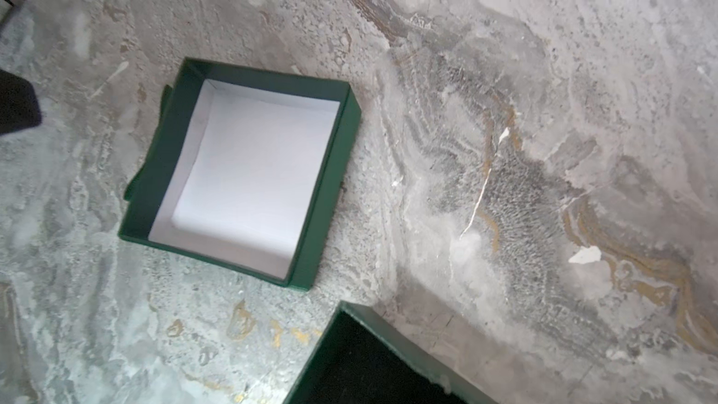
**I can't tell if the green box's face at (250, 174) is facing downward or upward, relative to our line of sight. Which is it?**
Upward.

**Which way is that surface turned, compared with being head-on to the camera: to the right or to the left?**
To the left.

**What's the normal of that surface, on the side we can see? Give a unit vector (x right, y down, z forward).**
x=-0.30, y=-0.37, z=-0.88

